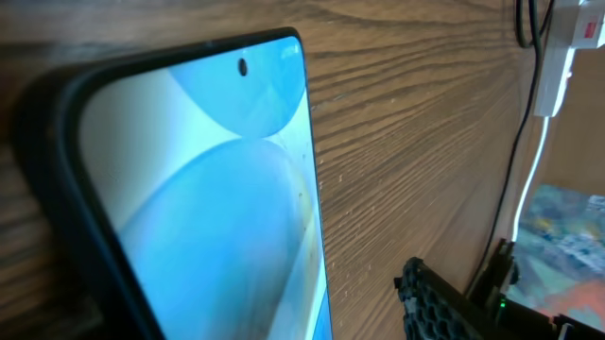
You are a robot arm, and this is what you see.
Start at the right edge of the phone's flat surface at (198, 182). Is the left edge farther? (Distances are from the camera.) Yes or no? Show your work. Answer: Normal (right, down, forward): (0.79, 0.16, -0.59)
Result: No.
